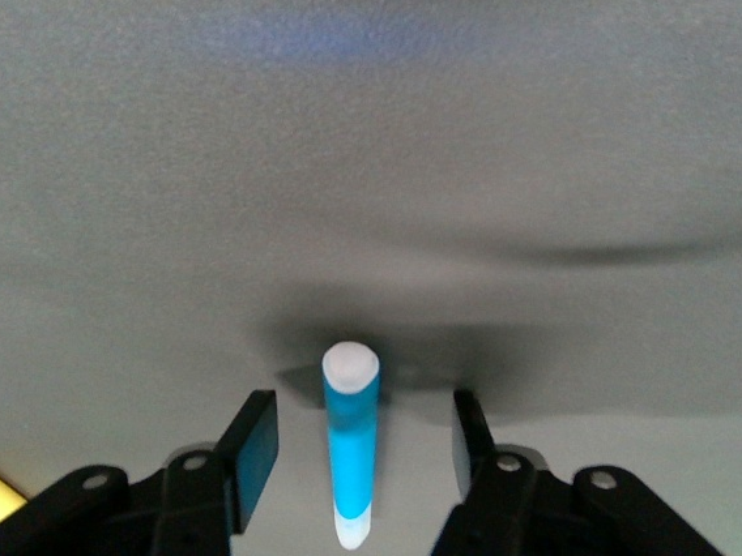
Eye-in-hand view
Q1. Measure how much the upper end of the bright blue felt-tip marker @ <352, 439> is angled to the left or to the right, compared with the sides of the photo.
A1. 0 deg

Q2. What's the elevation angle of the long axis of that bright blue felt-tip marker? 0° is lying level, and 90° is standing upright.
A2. 2 deg

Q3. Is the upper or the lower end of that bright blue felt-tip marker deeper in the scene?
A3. the lower end

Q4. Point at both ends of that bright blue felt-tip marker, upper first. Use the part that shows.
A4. <352, 342> and <352, 548>

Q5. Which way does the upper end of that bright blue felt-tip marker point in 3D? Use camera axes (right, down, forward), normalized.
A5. [0.02, -0.72, -0.69]

